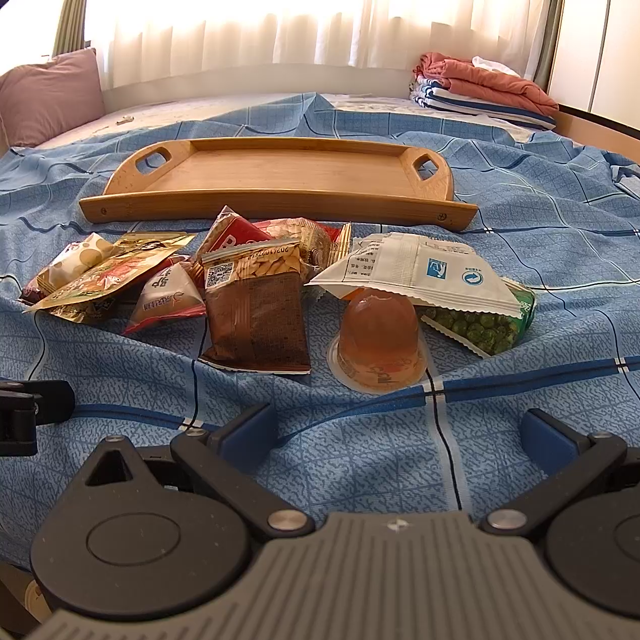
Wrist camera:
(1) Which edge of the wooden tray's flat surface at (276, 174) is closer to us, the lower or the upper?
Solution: lower
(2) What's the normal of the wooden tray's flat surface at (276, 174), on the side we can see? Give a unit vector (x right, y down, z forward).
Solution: [0.02, -0.80, -0.60]
